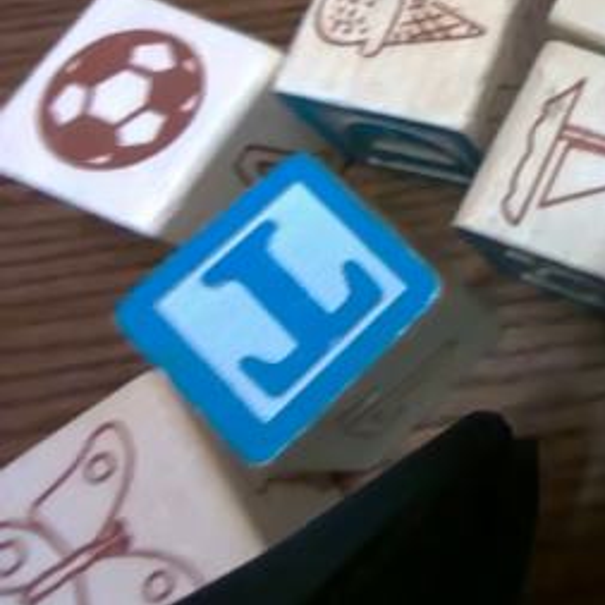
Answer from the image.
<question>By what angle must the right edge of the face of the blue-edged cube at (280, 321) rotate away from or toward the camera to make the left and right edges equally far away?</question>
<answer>turn it away from the camera by 27 degrees</answer>
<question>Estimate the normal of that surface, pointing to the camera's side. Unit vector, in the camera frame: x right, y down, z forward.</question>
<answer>(-0.43, -0.21, -0.88)</answer>
